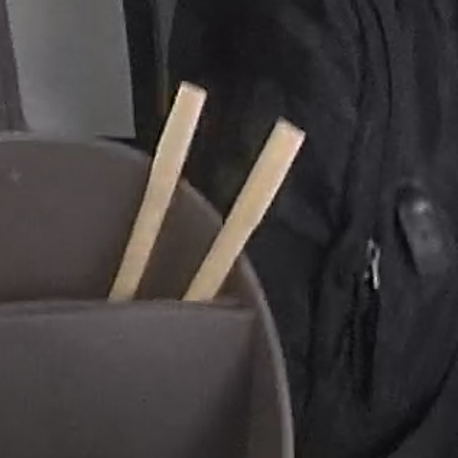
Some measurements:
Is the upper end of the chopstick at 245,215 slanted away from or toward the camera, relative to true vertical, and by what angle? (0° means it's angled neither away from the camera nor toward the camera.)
toward the camera by 1°

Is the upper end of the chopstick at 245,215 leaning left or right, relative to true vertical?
right

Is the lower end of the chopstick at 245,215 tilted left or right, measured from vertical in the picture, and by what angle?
left by 29°

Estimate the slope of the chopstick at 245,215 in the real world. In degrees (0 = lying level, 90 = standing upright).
64°

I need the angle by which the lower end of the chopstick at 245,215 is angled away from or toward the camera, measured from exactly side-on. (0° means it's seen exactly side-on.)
away from the camera by 15°

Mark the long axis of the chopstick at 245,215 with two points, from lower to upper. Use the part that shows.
193,305 and 294,125

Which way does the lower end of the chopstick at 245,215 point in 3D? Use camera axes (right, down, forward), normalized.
[-0.51, 0.81, 0.28]

